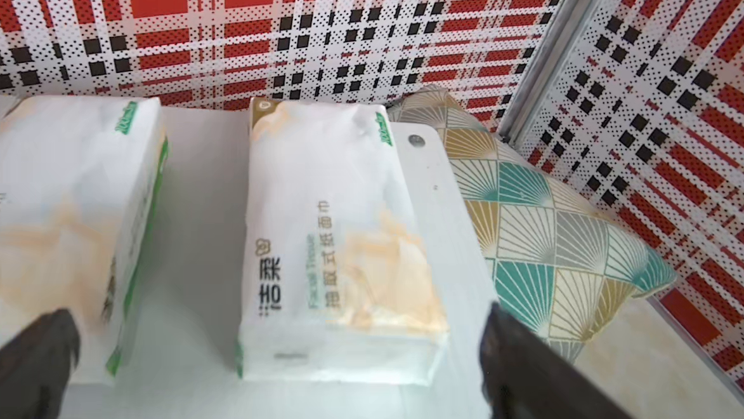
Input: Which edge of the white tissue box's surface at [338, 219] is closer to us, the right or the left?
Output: The left edge
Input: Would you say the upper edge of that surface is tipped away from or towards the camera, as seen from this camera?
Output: Away from the camera
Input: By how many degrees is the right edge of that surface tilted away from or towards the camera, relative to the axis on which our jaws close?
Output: Away from the camera by 3°
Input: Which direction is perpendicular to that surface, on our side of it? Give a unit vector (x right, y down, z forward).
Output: x=0.22, y=-0.59, z=-0.78
